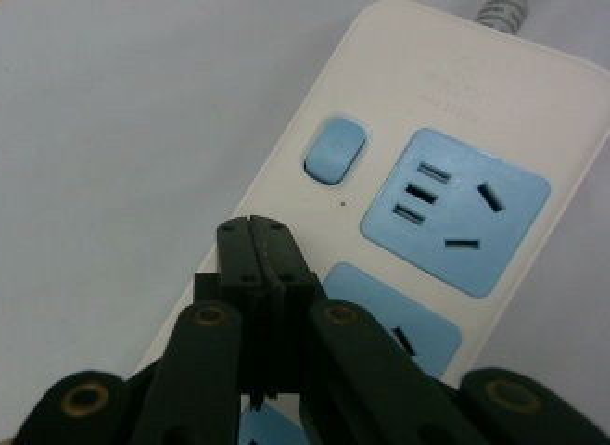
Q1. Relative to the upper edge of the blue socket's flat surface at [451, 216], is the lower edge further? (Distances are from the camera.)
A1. No

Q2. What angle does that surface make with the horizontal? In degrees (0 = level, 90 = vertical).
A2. 1 deg

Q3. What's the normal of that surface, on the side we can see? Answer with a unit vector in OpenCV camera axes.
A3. (-0.03, -0.18, -0.98)

